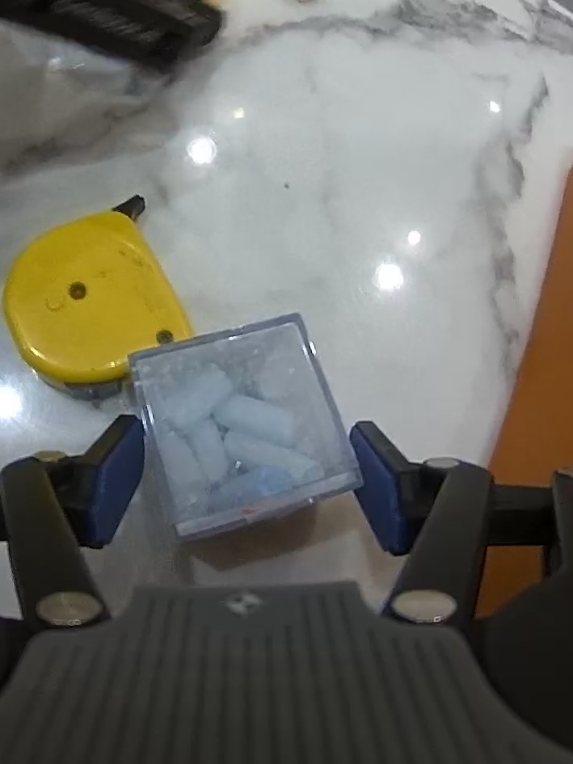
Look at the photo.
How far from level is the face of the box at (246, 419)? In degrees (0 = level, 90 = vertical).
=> 8 degrees
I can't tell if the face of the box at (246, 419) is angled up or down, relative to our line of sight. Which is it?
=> Up
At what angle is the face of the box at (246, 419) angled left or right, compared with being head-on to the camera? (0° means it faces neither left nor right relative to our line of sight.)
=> 1 degree right
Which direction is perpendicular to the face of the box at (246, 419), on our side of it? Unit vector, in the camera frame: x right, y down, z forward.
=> (0.09, -0.34, -0.94)
